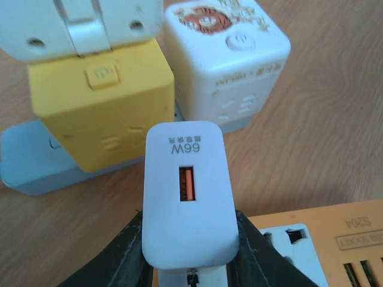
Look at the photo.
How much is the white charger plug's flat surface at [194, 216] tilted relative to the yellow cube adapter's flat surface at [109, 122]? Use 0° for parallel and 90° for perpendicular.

88°.

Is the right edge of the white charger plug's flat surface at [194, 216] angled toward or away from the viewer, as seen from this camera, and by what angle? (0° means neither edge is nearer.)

3° away.

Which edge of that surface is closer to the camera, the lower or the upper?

Lower.

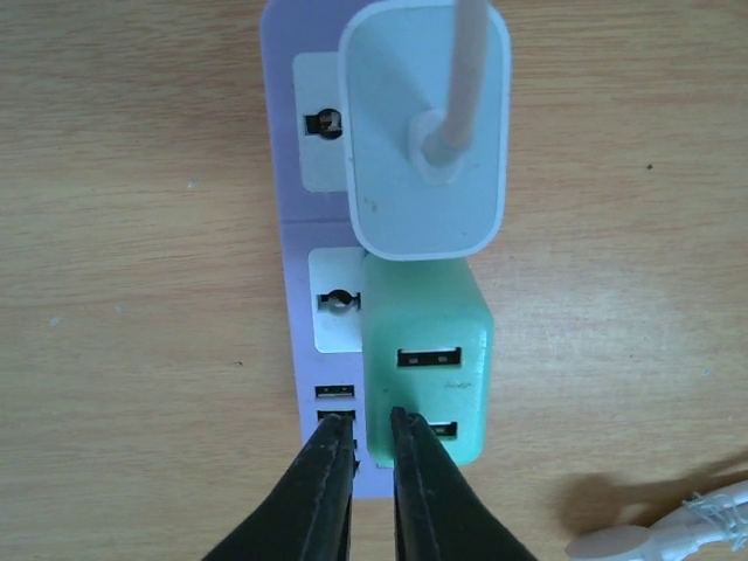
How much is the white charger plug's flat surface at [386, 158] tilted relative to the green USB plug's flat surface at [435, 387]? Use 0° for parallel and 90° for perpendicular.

5°.

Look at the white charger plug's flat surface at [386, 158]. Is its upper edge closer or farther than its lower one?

Closer.

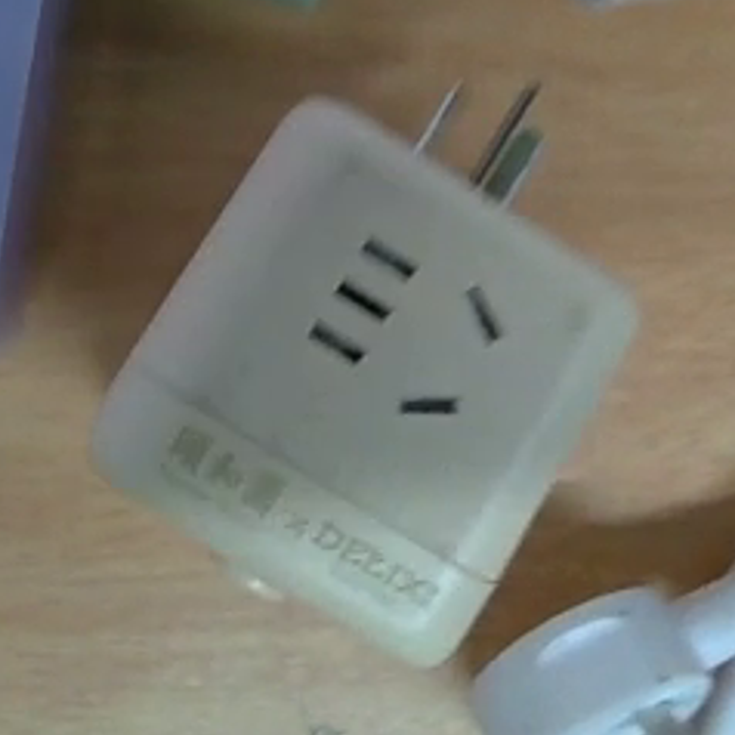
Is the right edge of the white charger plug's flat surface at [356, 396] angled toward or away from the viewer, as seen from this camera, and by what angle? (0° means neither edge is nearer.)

7° away.

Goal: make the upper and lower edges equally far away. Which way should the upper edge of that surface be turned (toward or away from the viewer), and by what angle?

Turn it 5° away from the viewer.

